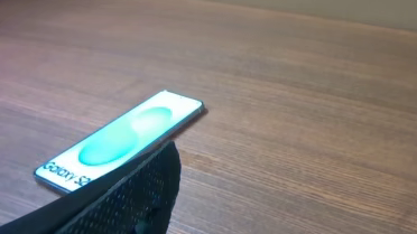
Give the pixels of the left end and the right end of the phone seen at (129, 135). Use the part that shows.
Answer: (43, 189) and (196, 92)
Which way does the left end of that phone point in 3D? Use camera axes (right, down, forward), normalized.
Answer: x=-0.69, y=0.51, z=-0.50
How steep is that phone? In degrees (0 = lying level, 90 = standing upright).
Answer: 0°.
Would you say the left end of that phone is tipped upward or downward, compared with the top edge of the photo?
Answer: Down.
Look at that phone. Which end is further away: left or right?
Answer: Right.
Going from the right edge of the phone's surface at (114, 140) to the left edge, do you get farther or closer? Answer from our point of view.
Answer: Farther.
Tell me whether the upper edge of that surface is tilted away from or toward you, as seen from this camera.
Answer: Away.
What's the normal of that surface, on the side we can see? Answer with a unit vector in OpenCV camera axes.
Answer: x=-0.18, y=-0.80, z=-0.57
